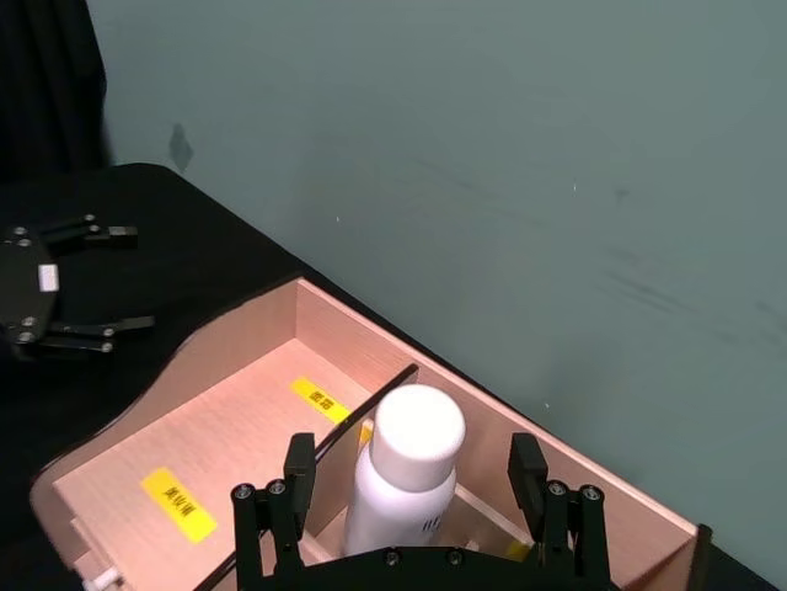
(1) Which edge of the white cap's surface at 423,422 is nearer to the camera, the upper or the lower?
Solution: lower
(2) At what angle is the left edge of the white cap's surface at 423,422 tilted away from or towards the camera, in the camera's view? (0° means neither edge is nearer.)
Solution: towards by 6°
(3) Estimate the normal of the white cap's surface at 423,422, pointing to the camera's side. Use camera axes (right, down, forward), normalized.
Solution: [0.04, -0.73, -0.69]
